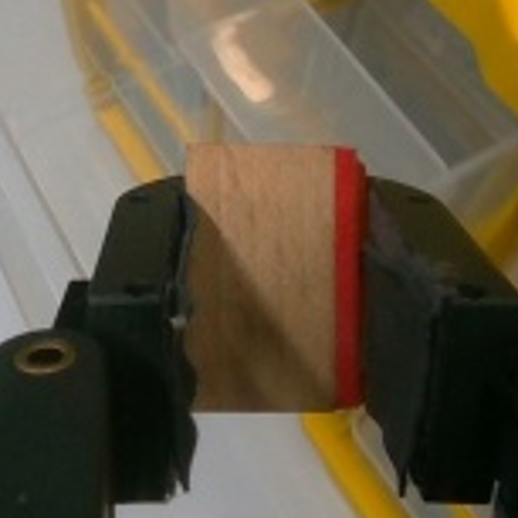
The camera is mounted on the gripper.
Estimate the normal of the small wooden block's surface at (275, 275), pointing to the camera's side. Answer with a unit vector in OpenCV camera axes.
(-0.02, 0.05, -1.00)
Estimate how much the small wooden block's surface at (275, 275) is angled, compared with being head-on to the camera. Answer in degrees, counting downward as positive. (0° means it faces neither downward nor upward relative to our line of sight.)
4
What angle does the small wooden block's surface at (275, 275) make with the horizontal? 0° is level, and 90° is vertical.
28 degrees.
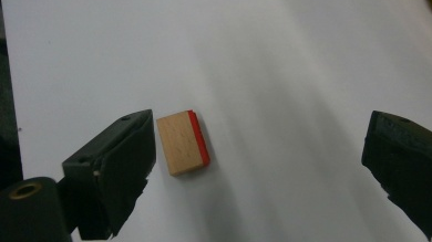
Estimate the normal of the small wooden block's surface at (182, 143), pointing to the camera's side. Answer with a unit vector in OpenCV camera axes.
(-0.03, -0.27, -0.96)
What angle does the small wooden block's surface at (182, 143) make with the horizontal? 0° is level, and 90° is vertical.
4 degrees.
